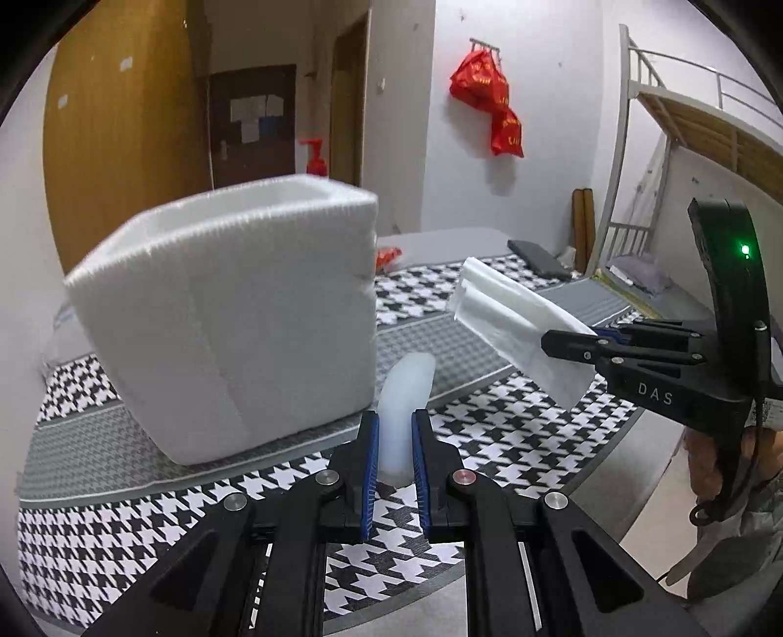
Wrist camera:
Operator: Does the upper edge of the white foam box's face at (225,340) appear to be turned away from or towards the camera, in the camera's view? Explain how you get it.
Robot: Normal (right, down, forward): x=0.42, y=0.52, z=-0.74
Result: Towards the camera
